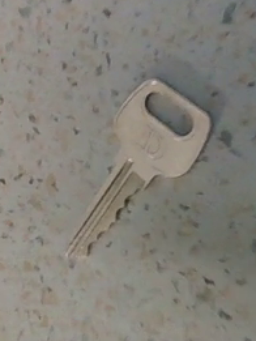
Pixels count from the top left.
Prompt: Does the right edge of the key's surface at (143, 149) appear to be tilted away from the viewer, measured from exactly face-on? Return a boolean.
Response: false

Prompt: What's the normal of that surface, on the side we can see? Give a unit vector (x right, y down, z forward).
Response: x=-0.38, y=0.02, z=-0.93

